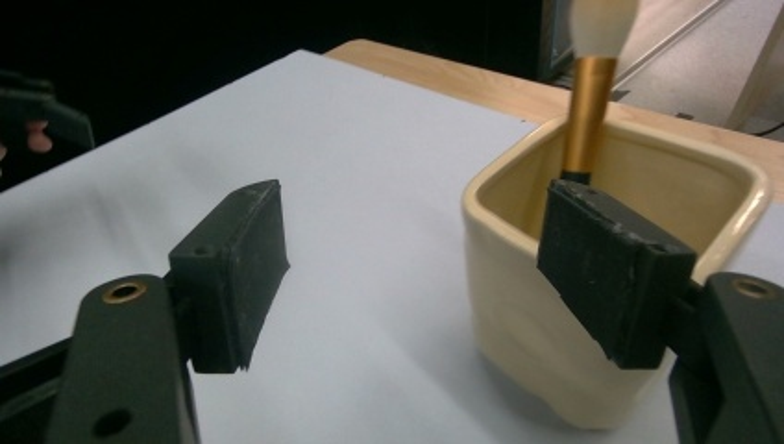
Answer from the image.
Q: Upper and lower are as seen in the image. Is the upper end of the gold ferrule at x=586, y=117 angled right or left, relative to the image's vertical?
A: Right.
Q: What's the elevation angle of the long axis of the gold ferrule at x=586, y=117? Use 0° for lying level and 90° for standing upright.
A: 57 degrees.
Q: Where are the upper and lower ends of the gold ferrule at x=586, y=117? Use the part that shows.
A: x=598, y=58 and x=576, y=172
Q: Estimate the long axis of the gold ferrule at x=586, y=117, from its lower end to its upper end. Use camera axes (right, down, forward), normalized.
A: x=0.08, y=-0.96, z=-0.25
